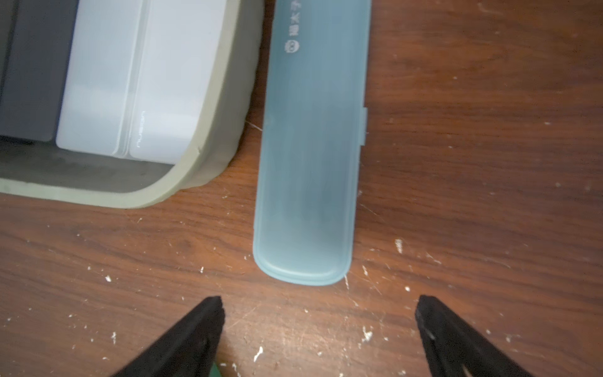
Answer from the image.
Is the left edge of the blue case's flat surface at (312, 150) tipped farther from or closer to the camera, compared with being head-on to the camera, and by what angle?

Farther from the camera by 7°.

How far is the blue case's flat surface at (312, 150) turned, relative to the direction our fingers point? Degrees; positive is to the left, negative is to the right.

9

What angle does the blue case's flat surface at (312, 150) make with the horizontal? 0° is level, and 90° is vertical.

2°.

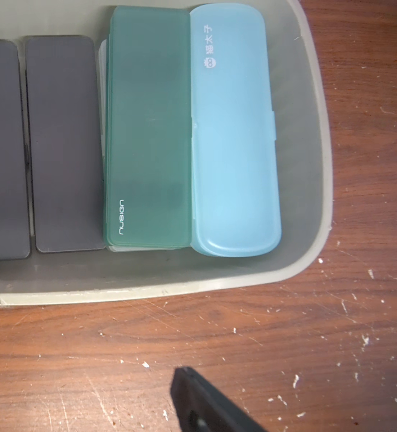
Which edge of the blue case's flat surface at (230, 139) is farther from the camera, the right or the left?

The right edge.

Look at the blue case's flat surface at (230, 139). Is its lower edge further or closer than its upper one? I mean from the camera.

Closer.

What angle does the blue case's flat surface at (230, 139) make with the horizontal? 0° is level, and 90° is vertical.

2°.

